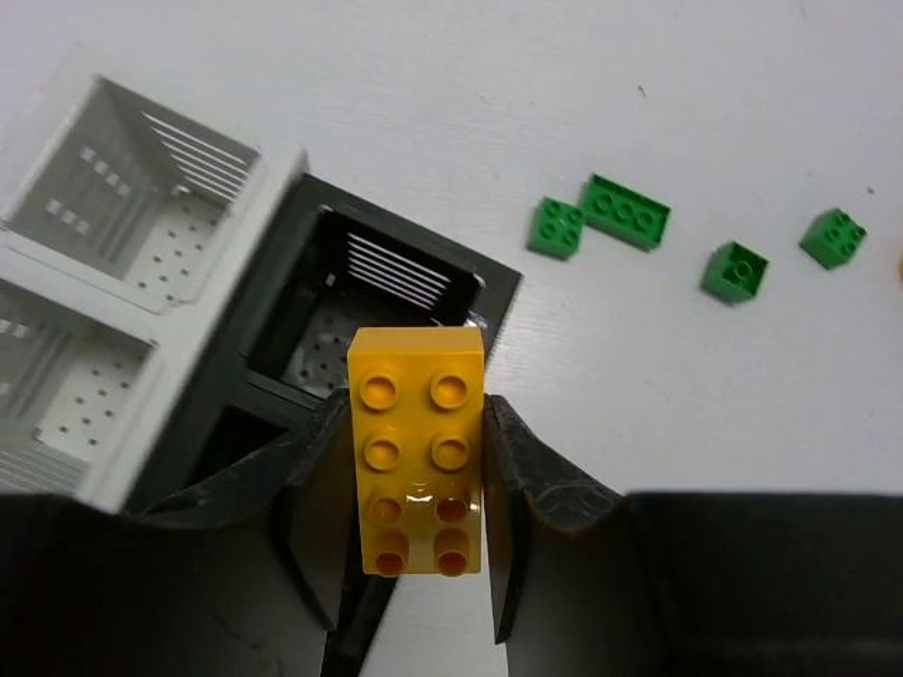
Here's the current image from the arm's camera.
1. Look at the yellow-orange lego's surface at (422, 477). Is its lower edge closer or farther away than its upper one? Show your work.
Normal (right, down, forward): [0.01, 0.25, -0.97]
Result: Farther away.
